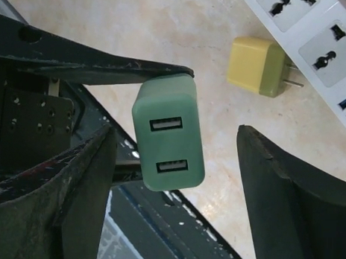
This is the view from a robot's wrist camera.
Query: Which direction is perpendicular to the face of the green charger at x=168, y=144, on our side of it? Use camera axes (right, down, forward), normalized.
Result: x=-0.06, y=0.34, z=-0.94
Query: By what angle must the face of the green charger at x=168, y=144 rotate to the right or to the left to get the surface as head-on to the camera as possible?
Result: Turn it to the right by 4 deg
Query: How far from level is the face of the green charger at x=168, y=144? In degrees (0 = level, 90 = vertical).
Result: 34 deg
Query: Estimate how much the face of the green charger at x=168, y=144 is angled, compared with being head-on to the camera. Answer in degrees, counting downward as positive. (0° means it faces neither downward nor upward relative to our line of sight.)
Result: 22
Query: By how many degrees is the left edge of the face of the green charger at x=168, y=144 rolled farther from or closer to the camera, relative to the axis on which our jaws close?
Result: Farther from the camera by 2 deg
